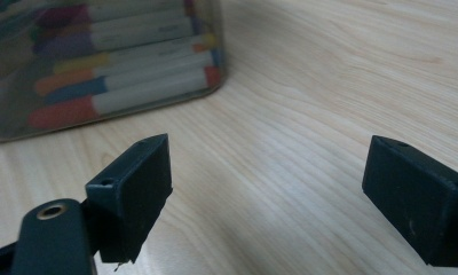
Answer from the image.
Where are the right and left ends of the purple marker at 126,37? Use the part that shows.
201,23 and 35,54
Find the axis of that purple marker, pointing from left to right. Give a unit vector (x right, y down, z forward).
(0.98, -0.22, 0.03)
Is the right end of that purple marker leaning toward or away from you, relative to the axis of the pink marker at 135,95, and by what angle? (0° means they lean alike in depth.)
0°
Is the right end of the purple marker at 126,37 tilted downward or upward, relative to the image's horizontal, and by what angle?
11° up
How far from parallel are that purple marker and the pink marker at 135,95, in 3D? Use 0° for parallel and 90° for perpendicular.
3°
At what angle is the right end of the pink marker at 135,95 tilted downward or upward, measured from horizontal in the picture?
15° up
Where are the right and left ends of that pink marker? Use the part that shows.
219,73 and 29,123
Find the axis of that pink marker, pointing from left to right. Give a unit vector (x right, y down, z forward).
(0.96, -0.26, 0.00)
